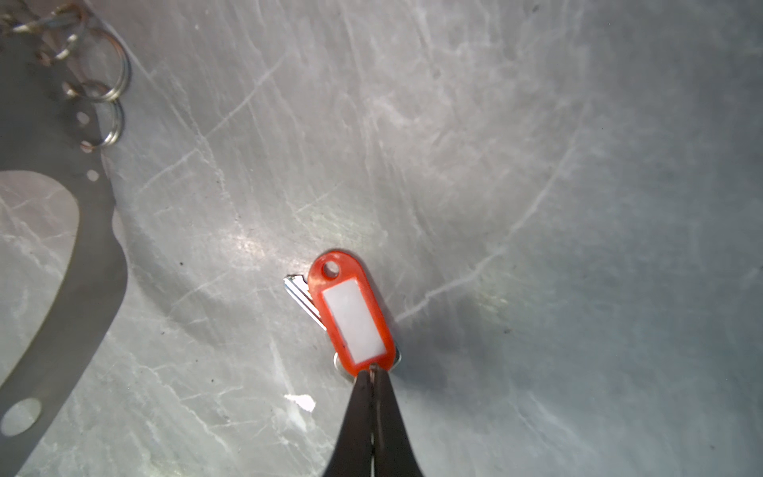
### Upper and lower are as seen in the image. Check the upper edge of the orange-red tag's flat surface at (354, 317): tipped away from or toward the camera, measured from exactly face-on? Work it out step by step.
Normal (right, down, forward): x=-0.06, y=0.19, z=-0.98
Result: Toward

